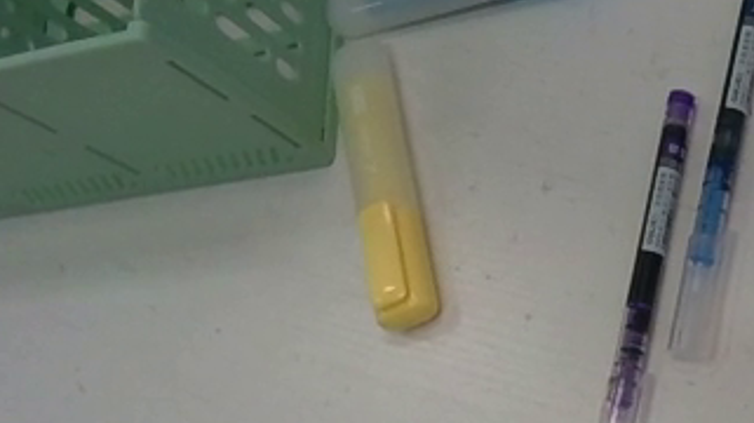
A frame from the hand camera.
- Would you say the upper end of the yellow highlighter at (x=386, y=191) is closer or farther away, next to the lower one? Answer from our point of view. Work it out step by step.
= Ends: upper (x=358, y=41); lower (x=412, y=329)
Axis, lower to upper (right, down, forward): (-0.12, -0.82, 0.56)
Result: farther away
